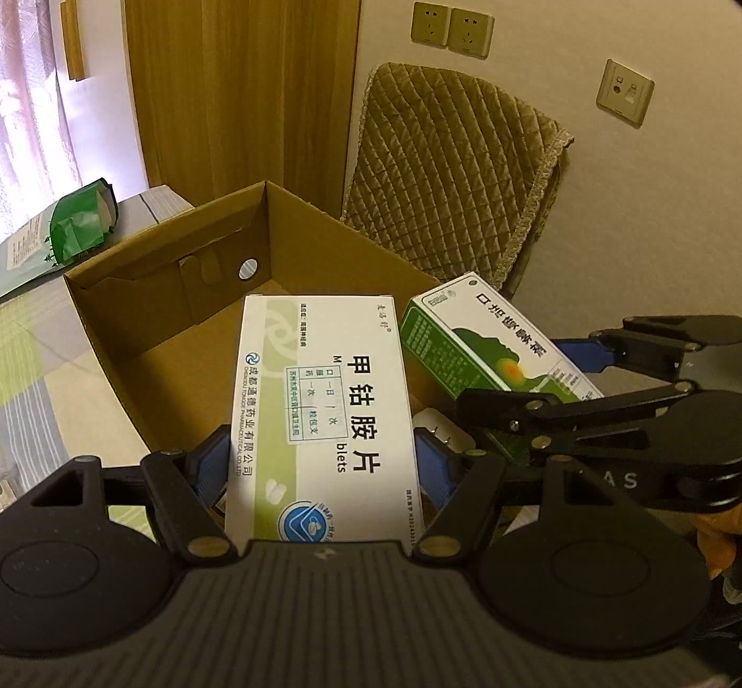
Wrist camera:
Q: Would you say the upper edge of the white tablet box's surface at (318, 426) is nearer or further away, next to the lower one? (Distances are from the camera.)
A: Further away.
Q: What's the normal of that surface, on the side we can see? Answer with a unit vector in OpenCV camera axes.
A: x=0.14, y=-0.56, z=-0.82
